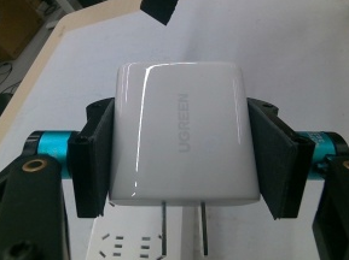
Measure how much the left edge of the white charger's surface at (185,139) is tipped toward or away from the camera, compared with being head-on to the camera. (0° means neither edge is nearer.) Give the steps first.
Normal (right, down, forward): x=0.06, y=-0.36, z=-0.93
Result: 6° toward the camera
